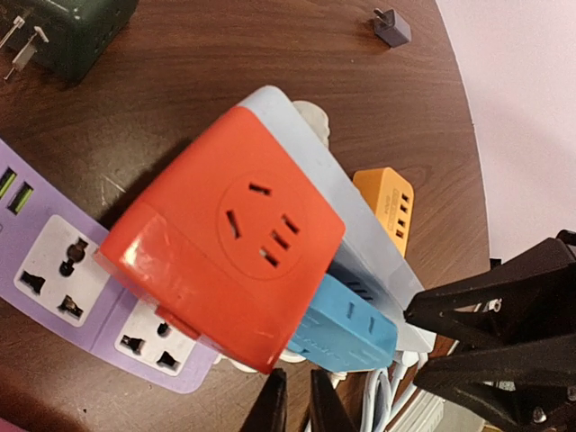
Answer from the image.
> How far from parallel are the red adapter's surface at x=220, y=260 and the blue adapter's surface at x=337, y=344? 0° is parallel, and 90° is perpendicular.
77°
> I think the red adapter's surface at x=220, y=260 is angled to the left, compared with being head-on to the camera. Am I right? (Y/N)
N
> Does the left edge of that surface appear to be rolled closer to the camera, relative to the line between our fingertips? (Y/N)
Y
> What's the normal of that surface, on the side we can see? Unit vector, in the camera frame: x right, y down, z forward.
x=0.61, y=-0.16, z=-0.77
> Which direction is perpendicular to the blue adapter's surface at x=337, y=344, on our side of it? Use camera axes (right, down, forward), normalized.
x=-0.32, y=0.67, z=-0.67
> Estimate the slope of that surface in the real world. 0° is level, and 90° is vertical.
72°
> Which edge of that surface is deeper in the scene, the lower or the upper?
The lower edge
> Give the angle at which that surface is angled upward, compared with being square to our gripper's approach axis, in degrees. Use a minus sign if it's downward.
-22
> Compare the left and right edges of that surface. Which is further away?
The left edge
